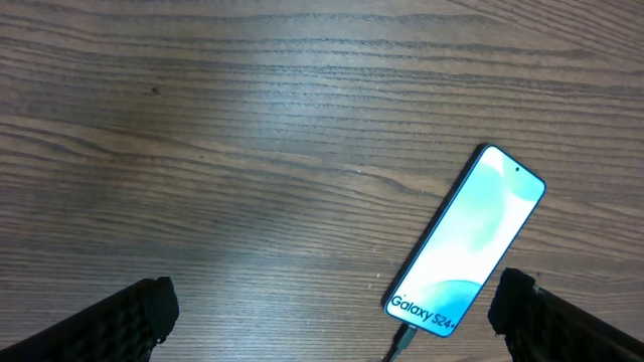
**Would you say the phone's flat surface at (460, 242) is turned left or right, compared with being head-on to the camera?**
right

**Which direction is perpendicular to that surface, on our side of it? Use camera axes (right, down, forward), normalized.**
[0.20, 0.22, -0.95]

